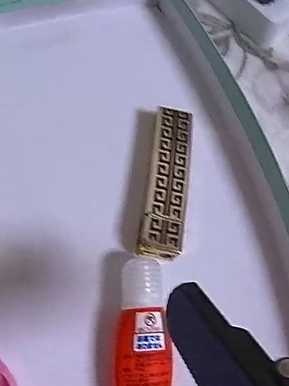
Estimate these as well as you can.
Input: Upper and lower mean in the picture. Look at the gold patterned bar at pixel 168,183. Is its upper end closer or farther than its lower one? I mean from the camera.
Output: farther
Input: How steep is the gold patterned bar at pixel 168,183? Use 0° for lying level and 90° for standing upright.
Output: 1°
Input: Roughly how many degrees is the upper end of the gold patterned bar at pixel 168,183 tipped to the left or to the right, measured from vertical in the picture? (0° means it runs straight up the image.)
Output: right by 6°
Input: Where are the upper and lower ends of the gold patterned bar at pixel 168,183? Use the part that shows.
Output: 174,107 and 159,258
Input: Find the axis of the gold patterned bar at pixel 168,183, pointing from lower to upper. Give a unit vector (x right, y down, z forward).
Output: x=0.12, y=-0.90, z=0.41
